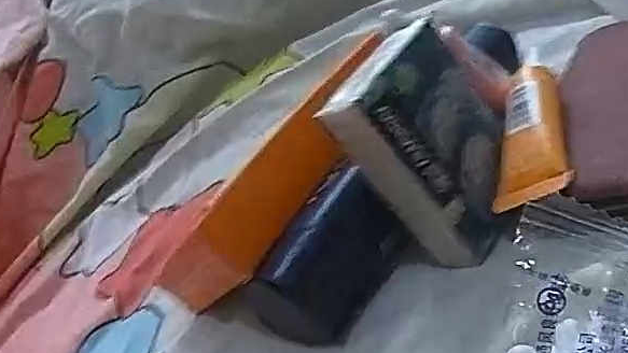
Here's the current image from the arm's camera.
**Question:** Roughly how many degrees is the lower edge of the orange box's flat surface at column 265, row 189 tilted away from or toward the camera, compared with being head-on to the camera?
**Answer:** Toward the camera by 21 degrees.

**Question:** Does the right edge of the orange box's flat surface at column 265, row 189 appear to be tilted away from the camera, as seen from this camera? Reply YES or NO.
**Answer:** YES

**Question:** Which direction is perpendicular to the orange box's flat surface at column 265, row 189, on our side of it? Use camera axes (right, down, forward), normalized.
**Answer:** x=0.31, y=-0.36, z=-0.88

